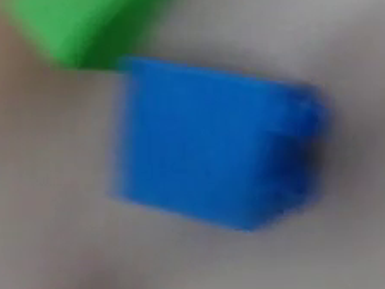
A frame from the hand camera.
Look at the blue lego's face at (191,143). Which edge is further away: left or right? Left.
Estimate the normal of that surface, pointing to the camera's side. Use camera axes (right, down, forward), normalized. [-0.44, 0.02, -0.90]
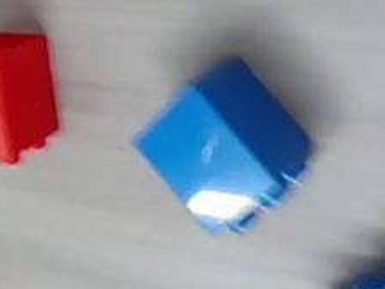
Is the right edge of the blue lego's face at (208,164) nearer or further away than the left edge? Nearer.
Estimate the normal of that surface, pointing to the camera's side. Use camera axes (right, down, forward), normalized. [-0.47, 0.35, -0.81]
